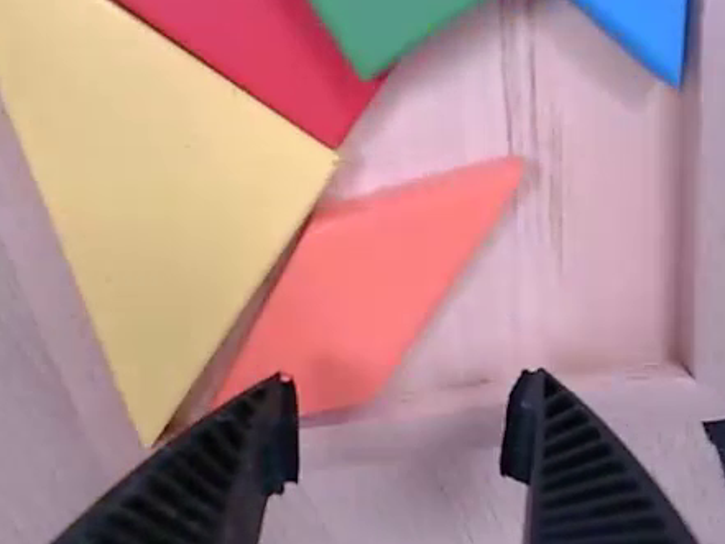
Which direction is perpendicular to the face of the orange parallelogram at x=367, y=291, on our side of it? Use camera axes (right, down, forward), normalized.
x=-0.01, y=0.41, z=-0.91
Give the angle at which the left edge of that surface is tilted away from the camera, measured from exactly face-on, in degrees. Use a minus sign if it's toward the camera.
0
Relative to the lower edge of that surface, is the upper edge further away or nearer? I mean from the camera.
nearer
